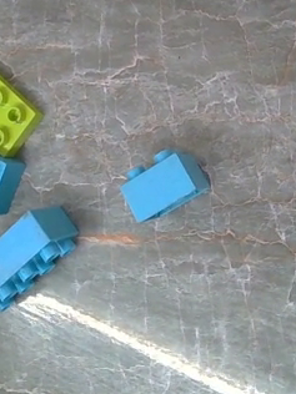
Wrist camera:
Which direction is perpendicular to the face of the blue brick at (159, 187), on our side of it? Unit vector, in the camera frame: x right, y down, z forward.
[-0.32, 0.06, -0.95]
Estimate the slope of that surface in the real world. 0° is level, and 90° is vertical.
1 deg
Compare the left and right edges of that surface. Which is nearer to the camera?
right
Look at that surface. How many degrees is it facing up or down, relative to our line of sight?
3 deg down
